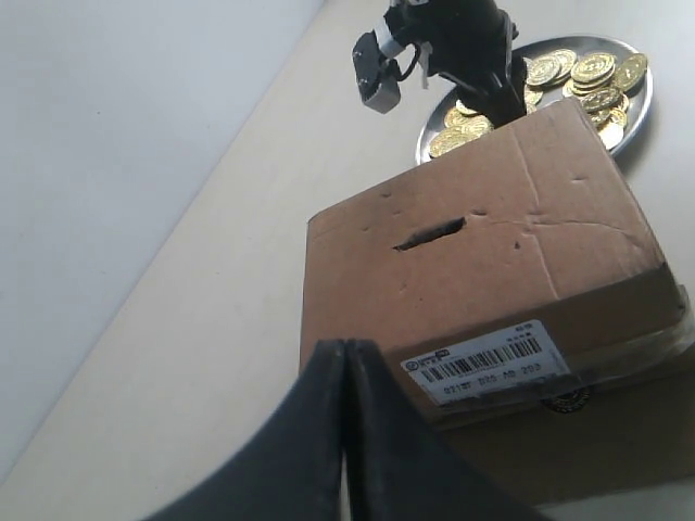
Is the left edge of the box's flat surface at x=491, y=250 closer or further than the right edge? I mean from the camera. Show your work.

Normal (right, down, forward): (-0.52, -0.55, -0.65)
Result: Further

